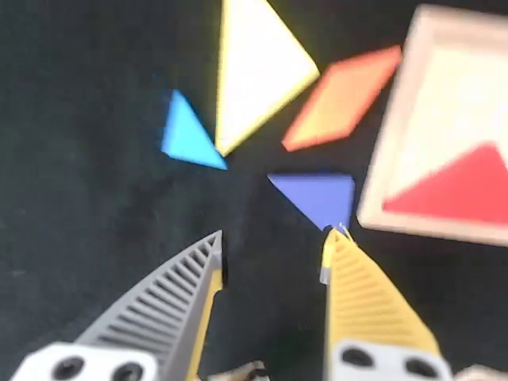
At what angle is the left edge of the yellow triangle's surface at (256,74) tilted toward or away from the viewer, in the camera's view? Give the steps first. Normal (right, down, forward): (-0.02, 0.39, -0.92)
Result: 1 deg away from the viewer.
